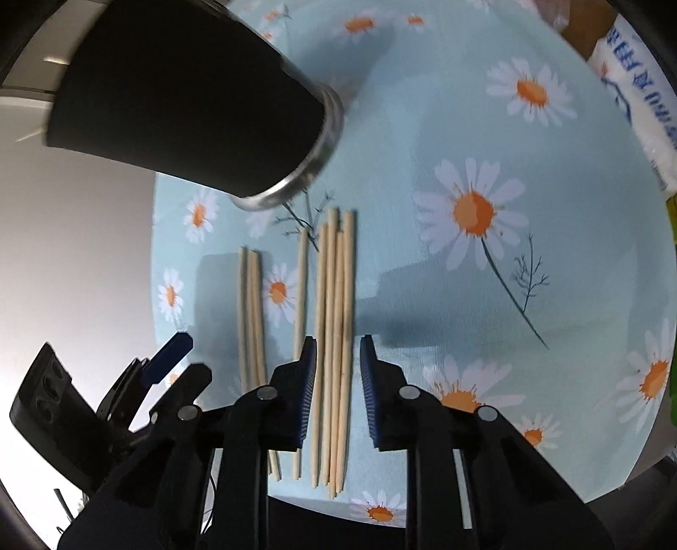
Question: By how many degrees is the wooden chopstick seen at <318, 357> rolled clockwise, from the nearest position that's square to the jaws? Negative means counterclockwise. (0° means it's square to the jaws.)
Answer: 3

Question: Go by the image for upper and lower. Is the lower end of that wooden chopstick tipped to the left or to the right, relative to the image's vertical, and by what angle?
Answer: left by 2°

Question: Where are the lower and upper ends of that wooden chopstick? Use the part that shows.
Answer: <314, 487> and <324, 223>

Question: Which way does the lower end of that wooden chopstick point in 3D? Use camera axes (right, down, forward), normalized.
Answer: [-0.05, 1.00, -0.02]

